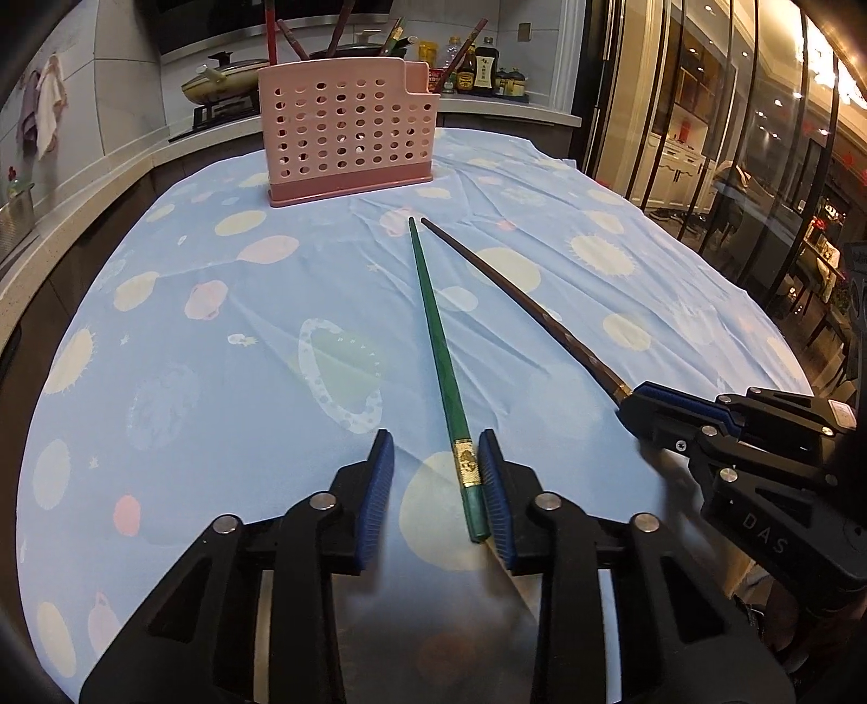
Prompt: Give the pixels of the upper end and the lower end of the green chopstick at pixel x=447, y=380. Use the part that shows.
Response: x=409, y=217 and x=483, y=541

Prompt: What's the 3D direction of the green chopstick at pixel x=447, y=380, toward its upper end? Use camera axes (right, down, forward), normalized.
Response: x=-0.15, y=-0.72, z=0.67

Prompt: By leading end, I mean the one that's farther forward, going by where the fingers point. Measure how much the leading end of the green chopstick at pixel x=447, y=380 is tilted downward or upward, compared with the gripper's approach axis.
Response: Up by 32 degrees

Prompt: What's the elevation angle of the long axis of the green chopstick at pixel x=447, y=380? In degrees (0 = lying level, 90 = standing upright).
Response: 1 degree

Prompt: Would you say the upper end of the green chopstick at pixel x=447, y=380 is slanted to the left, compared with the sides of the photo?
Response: Yes

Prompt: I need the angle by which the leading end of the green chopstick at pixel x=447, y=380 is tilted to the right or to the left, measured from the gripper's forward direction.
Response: Left by 10 degrees

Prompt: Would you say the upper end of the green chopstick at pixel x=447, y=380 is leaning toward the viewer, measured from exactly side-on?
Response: No

